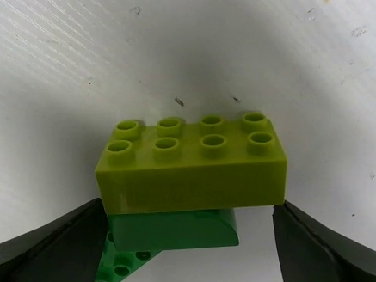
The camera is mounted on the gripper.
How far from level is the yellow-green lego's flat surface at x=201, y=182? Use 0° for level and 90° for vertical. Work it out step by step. Normal (right, down, forward): x=-0.03, y=0.44, z=-0.90
Up: x=-0.02, y=0.49, z=-0.87
Result: 3 degrees
